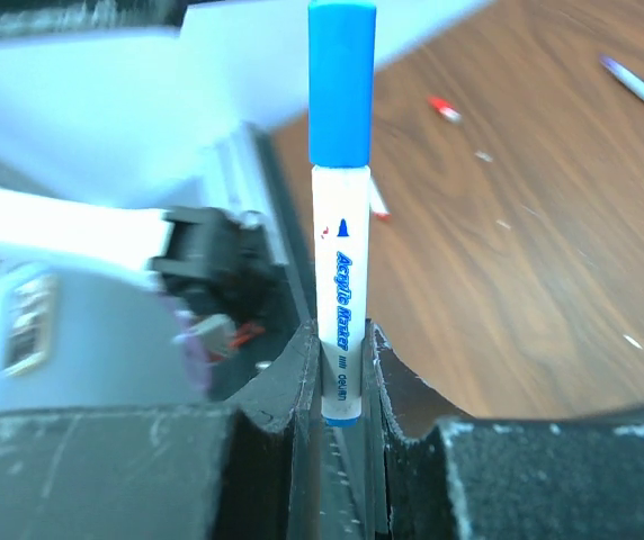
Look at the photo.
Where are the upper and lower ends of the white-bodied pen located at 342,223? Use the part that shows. 341,0 and 343,425
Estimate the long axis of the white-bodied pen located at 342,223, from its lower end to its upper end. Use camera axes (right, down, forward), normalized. [-0.03, -0.83, -0.56]
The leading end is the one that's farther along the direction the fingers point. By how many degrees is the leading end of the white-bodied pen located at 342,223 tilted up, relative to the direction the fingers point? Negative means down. 75
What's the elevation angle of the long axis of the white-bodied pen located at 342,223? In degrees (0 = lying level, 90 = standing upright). 54 degrees.
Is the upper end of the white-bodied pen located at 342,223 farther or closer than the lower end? Closer.
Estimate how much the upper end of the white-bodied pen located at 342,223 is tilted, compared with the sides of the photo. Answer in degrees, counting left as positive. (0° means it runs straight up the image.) 0
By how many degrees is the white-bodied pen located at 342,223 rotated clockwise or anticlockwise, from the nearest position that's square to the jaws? 0 degrees.
